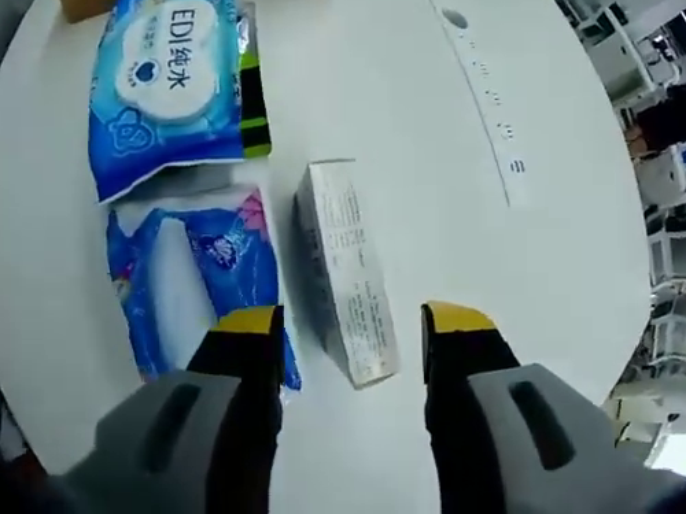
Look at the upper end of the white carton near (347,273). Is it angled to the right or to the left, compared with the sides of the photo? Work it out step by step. Ends: upper (318,161); lower (378,382)
Result: To the left.
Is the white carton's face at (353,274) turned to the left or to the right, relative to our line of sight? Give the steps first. Normal (right, down, forward): [0.31, -0.03, -0.95]
Result: To the right.
